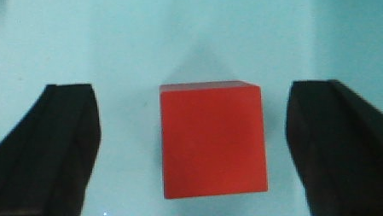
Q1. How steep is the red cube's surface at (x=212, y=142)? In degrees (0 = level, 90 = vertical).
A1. 2 degrees

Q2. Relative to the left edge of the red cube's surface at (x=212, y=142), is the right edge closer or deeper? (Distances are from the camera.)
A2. deeper

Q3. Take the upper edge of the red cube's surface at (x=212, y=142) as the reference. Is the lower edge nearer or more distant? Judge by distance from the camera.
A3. more distant

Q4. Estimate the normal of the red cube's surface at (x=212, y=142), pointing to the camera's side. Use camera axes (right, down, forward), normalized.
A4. [0.10, 0.09, -0.99]

